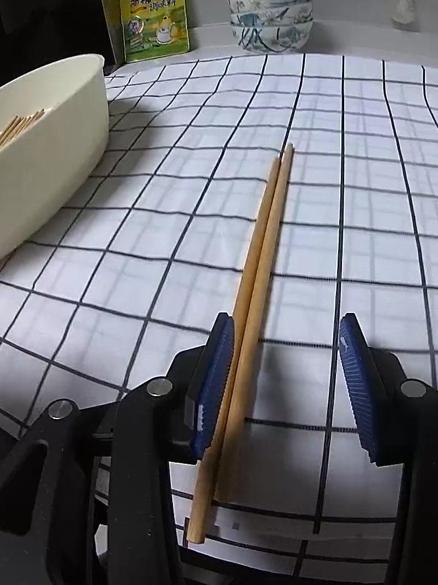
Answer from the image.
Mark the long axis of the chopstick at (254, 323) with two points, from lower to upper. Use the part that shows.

(222, 501) and (290, 144)

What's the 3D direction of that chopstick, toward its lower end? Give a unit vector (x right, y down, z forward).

[-0.23, 0.83, -0.51]

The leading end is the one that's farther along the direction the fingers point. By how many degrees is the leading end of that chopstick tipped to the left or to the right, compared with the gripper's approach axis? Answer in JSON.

{"direction": "right", "degrees": 8}

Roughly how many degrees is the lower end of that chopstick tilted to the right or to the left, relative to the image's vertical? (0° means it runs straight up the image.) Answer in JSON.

{"direction": "left", "degrees": 11}

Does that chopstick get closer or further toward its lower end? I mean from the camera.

closer

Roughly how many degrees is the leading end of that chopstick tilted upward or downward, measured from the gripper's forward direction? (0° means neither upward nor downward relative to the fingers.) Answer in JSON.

{"direction": "up", "degrees": 34}

